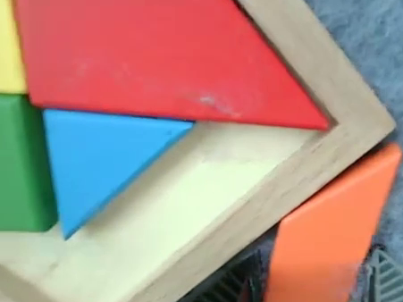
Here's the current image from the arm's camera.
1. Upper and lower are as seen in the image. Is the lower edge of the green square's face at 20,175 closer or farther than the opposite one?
farther
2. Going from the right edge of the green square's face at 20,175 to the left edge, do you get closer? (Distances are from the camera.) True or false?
false
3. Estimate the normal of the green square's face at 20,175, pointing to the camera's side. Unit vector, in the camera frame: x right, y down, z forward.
[-0.21, 0.30, -0.93]
